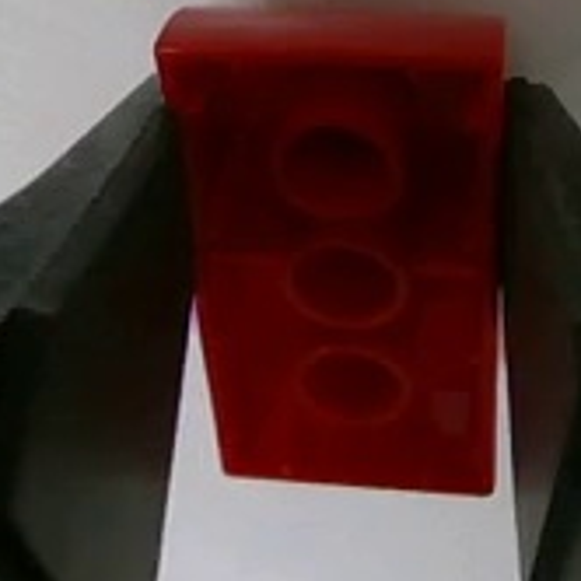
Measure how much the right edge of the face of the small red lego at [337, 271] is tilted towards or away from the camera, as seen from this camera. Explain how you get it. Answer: Normal (right, down, forward): [-0.16, 0.64, -0.75]
Result: Towards by 10°.
